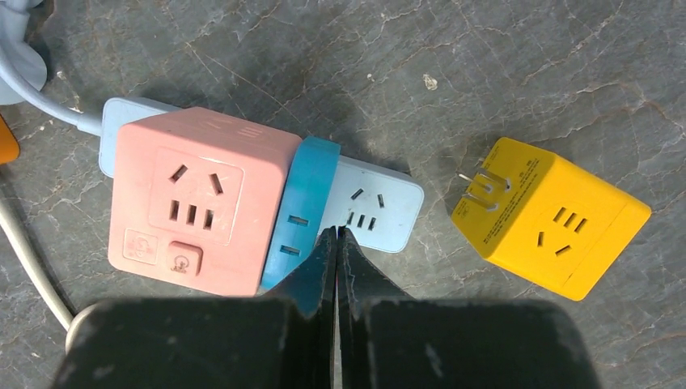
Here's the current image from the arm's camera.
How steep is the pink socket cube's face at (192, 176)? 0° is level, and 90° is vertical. 3 degrees
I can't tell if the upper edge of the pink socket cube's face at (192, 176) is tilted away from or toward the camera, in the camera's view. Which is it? toward
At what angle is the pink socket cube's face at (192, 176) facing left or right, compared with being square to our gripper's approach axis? left by 2 degrees
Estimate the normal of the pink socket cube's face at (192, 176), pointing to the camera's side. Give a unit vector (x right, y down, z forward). (-0.02, 0.32, -0.95)
